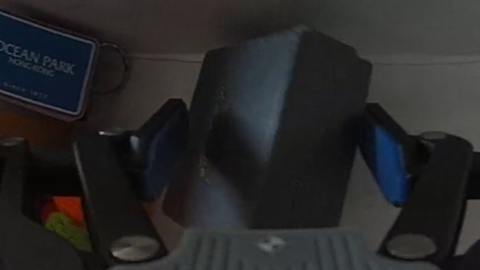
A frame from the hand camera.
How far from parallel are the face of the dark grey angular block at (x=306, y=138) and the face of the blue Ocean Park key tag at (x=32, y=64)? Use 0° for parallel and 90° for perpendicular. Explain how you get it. Normal (right, down, forward): [0.41, 0.18, -0.90]
Other normal: [0.55, -0.07, -0.83]
Result: 17°
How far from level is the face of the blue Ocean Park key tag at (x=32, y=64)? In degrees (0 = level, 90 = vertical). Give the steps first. Normal (right, down, forward): [0.55, -0.07, -0.83]
Up: [-0.35, -0.21, -0.91]
Result: 54°
